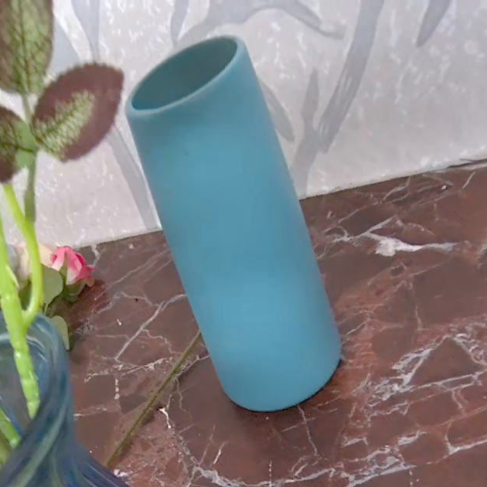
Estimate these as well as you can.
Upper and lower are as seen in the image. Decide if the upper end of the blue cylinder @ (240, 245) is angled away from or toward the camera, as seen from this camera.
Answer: toward
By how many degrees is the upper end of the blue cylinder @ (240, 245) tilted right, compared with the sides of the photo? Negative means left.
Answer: -20
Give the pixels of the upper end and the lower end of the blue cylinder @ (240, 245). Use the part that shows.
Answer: (171, 56) and (296, 403)
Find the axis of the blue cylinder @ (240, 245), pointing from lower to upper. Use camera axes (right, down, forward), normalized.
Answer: [-0.35, -0.82, -0.46]
